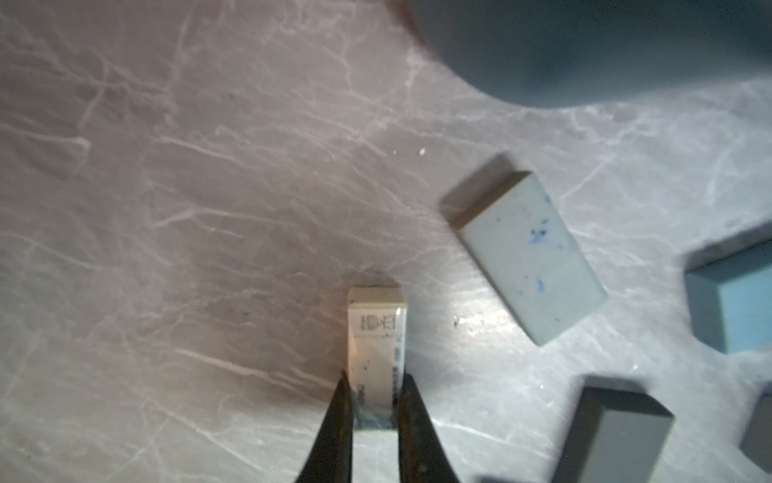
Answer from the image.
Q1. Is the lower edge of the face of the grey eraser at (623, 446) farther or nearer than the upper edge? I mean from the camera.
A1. Farther

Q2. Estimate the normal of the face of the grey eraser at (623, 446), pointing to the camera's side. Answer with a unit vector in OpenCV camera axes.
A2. [0.01, 0.24, -0.97]

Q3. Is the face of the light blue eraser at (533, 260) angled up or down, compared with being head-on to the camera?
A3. Down

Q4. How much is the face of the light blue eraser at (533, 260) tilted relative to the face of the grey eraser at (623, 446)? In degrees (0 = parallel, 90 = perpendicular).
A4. 2°

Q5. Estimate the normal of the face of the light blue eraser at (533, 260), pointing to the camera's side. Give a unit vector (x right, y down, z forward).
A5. [0.00, 0.27, -0.96]

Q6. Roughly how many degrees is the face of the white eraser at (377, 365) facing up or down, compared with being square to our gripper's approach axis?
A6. 19° up

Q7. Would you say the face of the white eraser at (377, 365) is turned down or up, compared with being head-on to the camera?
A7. Down

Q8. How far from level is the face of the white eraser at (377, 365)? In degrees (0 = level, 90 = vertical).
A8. 5°

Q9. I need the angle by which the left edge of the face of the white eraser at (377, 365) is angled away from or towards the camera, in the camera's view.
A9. 2° away from the camera

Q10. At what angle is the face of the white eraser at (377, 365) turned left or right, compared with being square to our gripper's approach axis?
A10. 2° left

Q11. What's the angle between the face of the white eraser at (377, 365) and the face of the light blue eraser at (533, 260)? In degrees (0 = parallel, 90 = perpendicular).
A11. 7°

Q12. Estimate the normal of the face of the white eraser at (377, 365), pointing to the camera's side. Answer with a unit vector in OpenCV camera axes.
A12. [-0.01, 0.15, -0.99]

